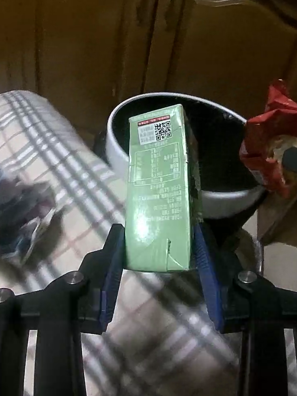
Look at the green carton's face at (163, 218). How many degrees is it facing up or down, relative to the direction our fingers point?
39° up

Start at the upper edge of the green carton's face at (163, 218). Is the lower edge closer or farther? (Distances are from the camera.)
closer

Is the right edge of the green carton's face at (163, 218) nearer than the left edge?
yes

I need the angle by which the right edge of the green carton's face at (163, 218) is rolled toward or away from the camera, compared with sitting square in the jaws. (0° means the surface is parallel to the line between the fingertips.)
18° toward the camera

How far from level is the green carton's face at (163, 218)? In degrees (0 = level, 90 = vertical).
31°

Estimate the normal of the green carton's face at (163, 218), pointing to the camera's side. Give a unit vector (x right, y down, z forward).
(-0.34, -0.27, -0.90)

